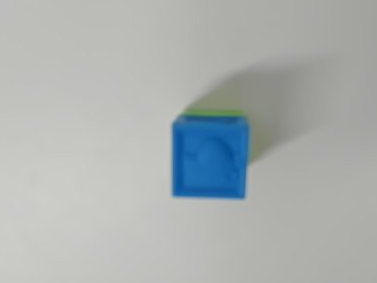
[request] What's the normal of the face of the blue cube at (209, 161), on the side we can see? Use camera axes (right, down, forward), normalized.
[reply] [-0.06, 0.12, -0.99]
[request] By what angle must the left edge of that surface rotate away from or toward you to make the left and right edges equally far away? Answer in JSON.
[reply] {"turn": "toward", "degrees": 1}
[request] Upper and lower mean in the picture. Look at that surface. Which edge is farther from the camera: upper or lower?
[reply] The lower edge.
